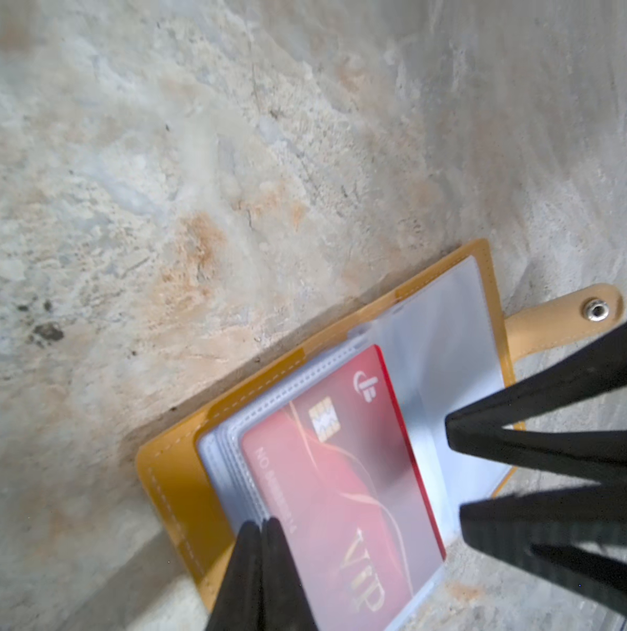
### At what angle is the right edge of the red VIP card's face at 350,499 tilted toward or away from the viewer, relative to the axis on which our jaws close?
27° away from the viewer

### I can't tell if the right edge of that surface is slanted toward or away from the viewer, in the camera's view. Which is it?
away from the viewer

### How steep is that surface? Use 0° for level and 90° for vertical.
2°

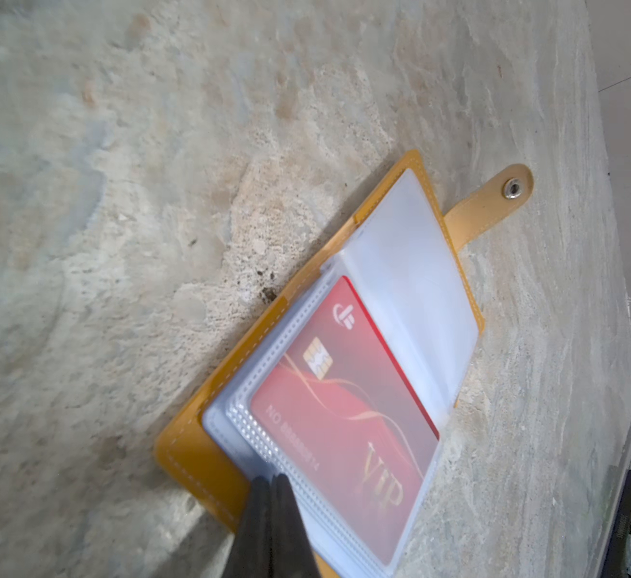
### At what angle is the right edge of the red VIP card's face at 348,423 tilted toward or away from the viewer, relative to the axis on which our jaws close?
34° away from the viewer

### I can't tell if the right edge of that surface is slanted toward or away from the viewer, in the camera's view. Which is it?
away from the viewer

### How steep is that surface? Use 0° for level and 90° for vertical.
0°

